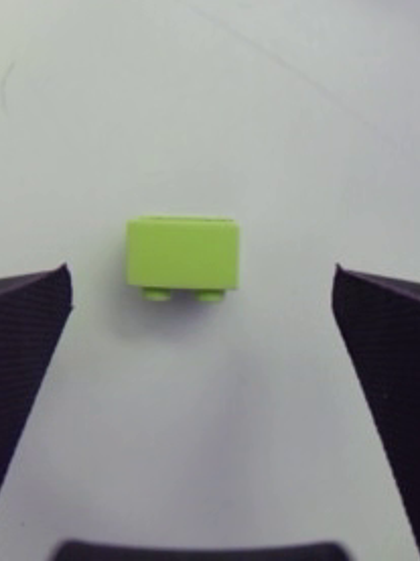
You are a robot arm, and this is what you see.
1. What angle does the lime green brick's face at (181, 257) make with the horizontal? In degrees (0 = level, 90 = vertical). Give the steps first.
Normal (right, down, forward): x=0.01, y=0.19, z=-0.98
Up: x=0.00, y=0.17, z=-0.98
Result: 1°
